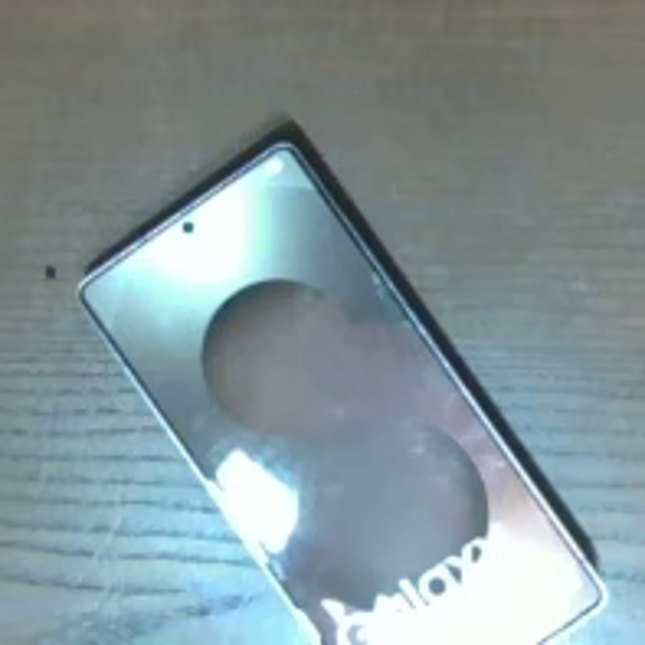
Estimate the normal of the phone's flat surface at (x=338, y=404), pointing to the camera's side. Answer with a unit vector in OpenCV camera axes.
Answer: x=-0.03, y=0.23, z=-0.97
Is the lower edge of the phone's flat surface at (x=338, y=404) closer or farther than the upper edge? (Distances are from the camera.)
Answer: Farther.
